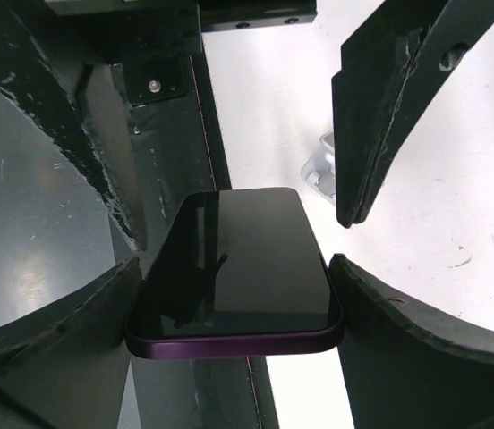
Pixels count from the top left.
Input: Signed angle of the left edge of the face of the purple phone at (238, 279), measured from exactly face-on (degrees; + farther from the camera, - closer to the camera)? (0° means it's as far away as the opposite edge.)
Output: 5
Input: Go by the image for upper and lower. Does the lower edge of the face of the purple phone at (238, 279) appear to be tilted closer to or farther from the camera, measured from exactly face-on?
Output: closer
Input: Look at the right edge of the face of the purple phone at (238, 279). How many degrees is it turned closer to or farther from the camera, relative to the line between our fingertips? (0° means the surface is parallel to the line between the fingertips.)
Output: closer by 3°
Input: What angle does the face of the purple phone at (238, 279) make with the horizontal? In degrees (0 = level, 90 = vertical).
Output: 59°
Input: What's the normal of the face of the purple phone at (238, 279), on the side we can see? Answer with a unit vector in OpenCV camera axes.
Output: x=-0.04, y=-0.91, z=-0.42
